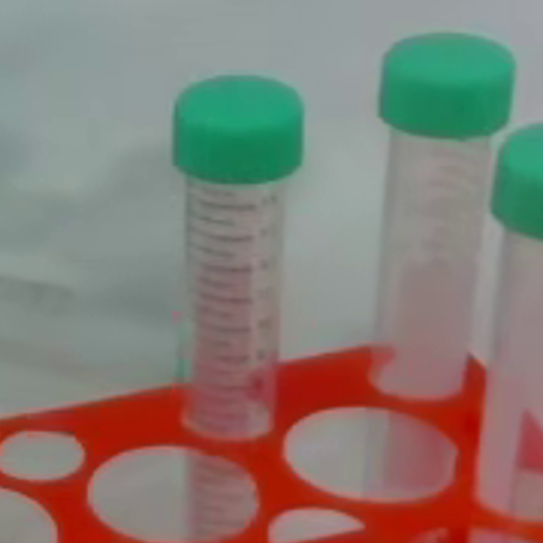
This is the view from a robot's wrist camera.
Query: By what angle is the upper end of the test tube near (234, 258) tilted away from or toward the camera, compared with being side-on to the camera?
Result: 37 degrees toward
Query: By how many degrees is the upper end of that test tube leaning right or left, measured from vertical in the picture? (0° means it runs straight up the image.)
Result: 3 degrees right
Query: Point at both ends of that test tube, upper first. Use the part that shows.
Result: (246, 77) and (224, 439)
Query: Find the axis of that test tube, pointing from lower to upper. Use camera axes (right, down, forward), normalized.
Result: x=0.06, y=-0.80, z=-0.60
